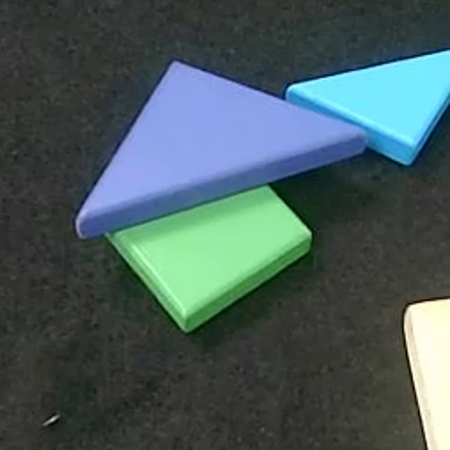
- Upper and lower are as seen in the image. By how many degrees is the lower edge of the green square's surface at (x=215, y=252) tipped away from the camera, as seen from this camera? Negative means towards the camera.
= -28
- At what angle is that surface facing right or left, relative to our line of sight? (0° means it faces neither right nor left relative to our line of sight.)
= 2 degrees left
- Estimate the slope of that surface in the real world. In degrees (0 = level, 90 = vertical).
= 1 degree
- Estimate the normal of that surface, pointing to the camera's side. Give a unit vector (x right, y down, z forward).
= x=-0.02, y=-0.50, z=-0.86
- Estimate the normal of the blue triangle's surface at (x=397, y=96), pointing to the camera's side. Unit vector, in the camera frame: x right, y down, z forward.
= x=-0.02, y=-0.51, z=-0.86
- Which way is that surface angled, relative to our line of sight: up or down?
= up
